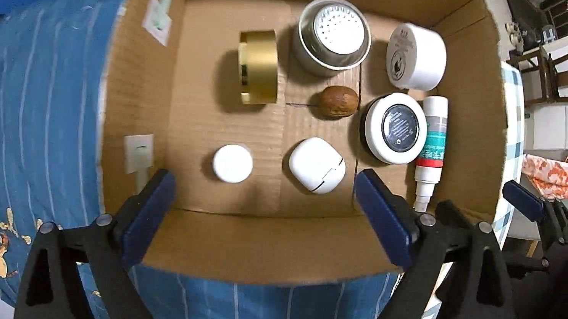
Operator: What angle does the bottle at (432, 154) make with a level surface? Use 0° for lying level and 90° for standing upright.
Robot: 3 deg
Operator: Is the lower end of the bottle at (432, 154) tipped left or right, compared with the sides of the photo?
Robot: left
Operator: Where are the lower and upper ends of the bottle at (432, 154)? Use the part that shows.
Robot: (418, 212) and (439, 96)
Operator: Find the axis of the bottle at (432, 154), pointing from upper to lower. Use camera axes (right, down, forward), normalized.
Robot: x=-0.15, y=0.97, z=0.18
